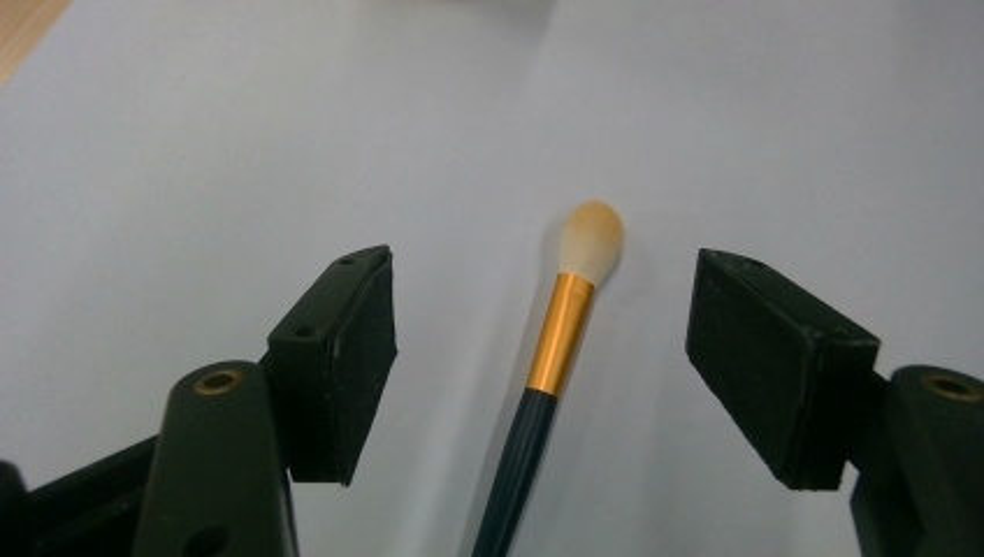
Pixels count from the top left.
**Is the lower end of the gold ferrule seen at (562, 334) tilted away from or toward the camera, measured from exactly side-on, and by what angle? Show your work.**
Ends: lower (543, 392); upper (579, 276)
Axis, upper to lower (right, down, forward): (-0.33, 0.87, -0.37)
Result: 18 degrees toward the camera

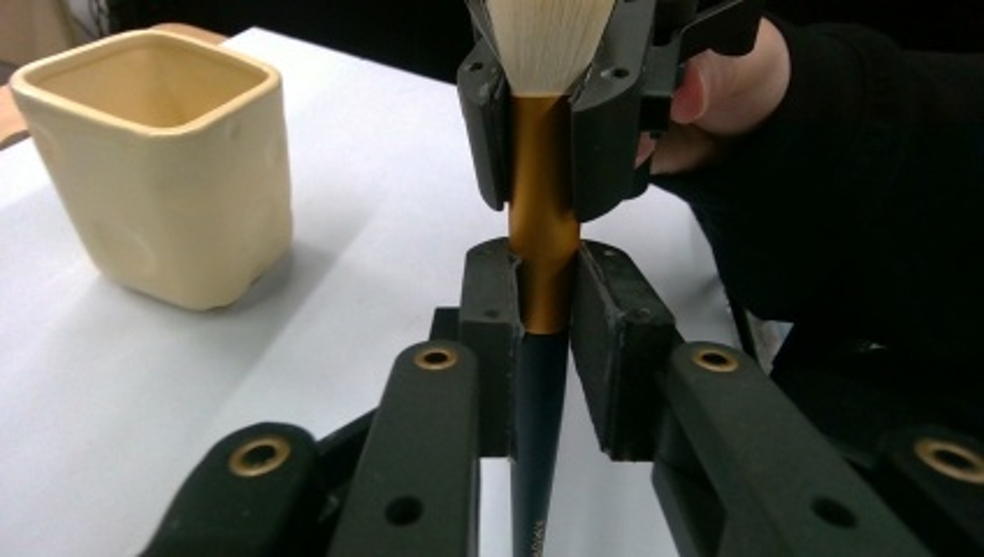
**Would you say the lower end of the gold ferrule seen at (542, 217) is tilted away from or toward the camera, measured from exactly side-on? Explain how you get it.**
Ends: lower (548, 333); upper (536, 96)
Axis, upper to lower (right, down, forward): (0.08, 0.97, 0.25)
Result: away from the camera

